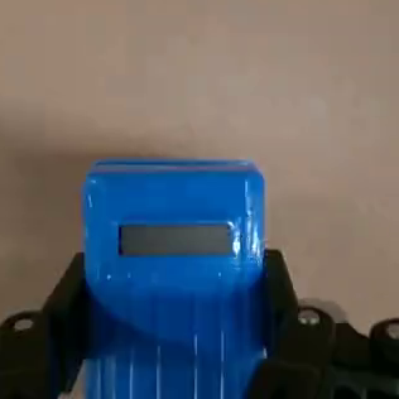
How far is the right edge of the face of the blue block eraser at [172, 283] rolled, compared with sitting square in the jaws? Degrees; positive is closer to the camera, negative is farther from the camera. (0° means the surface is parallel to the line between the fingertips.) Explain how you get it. Normal (right, down, forward): x=0.06, y=0.19, z=-0.98
Line between the fingertips: x=1.00, y=-0.01, z=-0.02
Result: -5
